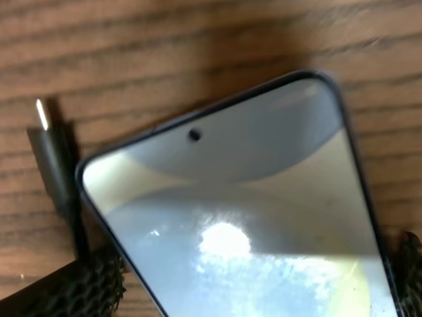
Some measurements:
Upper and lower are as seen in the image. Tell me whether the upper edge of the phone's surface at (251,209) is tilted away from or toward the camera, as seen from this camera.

toward

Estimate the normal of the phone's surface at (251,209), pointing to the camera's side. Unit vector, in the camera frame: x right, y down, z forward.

[-0.13, 0.29, -0.95]

